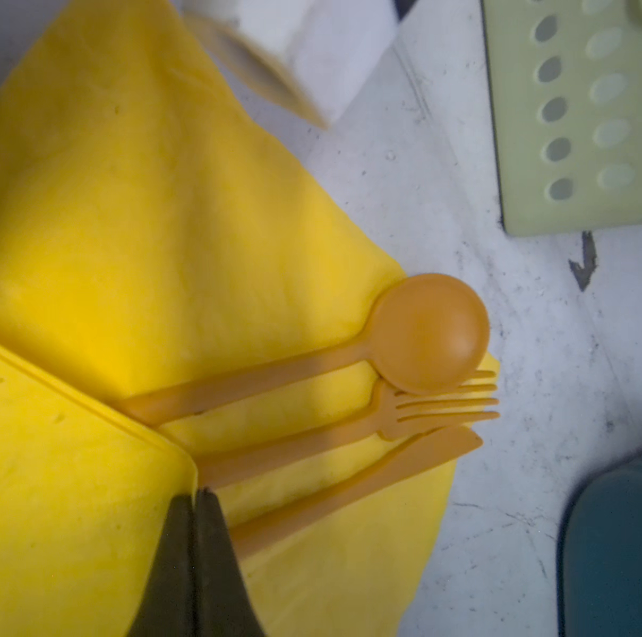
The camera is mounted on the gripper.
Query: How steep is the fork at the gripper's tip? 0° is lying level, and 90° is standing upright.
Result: 1°
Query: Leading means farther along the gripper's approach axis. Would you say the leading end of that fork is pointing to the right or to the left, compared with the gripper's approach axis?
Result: To the right
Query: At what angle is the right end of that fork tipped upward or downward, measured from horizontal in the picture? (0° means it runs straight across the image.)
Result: Upward by 16°
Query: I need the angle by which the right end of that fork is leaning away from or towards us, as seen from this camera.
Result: Away from us by 44°
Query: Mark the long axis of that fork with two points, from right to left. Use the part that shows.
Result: (498, 389) and (197, 474)
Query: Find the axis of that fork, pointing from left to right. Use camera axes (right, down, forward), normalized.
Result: [0.76, -0.10, 0.65]
